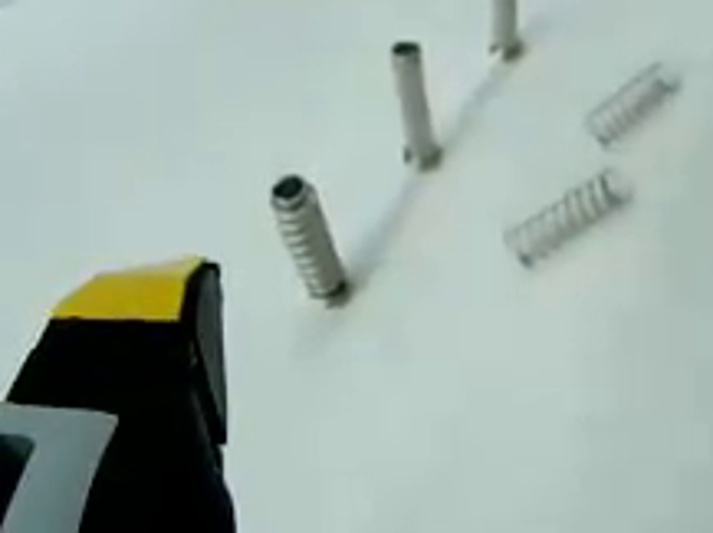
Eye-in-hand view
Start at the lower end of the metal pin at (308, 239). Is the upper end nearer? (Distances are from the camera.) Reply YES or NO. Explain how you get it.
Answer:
Ends: upper (284, 176); lower (334, 301)
Axis, lower to upper (right, down, forward): [-0.19, -0.57, -0.80]
Result: YES
